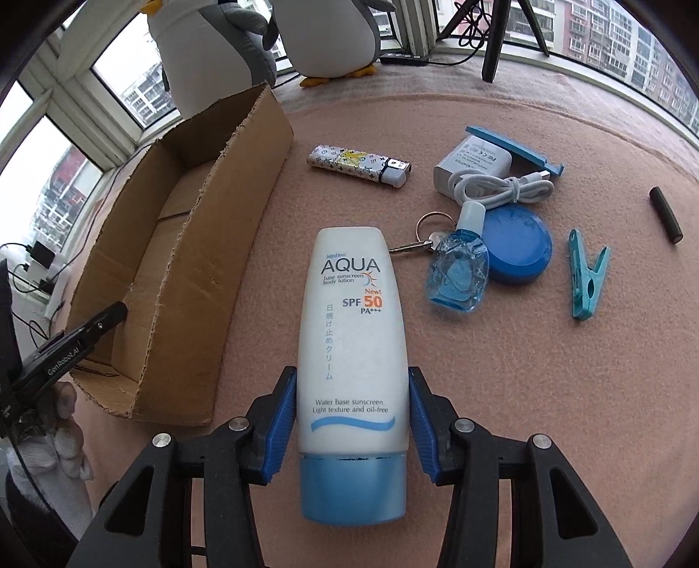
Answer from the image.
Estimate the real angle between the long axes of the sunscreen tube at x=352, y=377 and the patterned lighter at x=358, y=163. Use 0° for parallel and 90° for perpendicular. 56 degrees
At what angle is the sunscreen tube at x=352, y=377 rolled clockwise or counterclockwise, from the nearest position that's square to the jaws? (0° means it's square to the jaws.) 1 degree clockwise
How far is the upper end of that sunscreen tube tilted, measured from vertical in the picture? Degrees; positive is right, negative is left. 1
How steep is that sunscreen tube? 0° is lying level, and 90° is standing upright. 6 degrees
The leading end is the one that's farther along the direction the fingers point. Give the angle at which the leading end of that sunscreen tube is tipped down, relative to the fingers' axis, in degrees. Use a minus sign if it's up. -48
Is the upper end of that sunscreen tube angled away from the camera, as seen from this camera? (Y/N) Y
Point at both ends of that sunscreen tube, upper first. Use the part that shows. x=354, y=226 and x=350, y=525
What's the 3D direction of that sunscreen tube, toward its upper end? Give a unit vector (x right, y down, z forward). (0.02, -0.86, 0.51)
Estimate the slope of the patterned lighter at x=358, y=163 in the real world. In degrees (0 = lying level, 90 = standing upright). 1 degree
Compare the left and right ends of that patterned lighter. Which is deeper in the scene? Left
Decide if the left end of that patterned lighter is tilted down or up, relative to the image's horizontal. Up
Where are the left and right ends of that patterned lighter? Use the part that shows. x=308, y=153 and x=408, y=177
